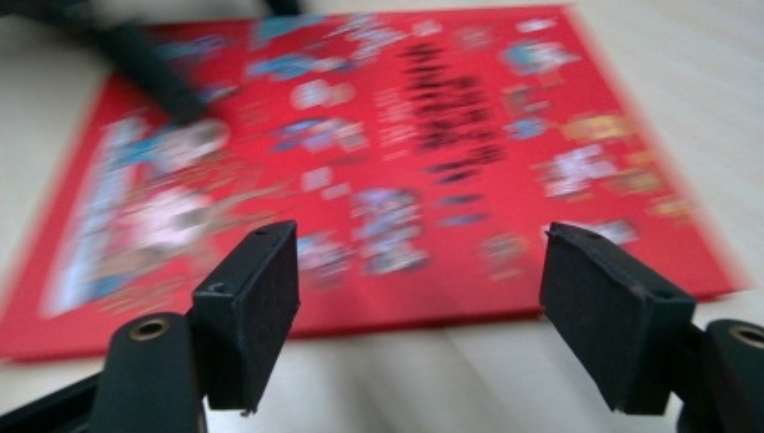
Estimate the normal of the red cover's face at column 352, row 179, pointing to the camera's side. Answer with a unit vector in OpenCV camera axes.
(0.01, -0.51, -0.86)

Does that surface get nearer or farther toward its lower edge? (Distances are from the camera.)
nearer

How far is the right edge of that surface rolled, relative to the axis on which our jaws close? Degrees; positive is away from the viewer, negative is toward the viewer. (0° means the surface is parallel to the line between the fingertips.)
0

